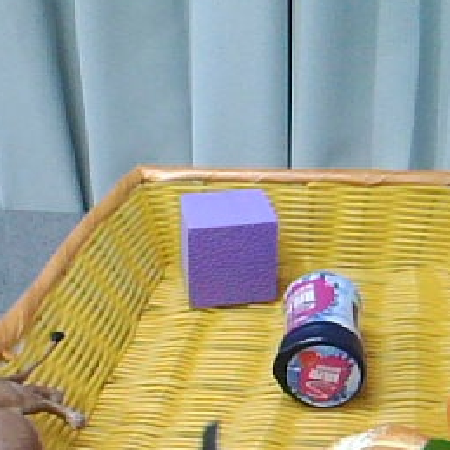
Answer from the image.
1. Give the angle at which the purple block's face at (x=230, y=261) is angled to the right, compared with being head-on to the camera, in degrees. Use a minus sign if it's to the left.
11
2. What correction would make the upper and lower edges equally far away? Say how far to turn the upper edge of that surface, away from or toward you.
Turn it away from me by 31 degrees.
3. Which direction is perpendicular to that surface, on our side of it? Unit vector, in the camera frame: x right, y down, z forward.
x=0.16, y=0.47, z=-0.87
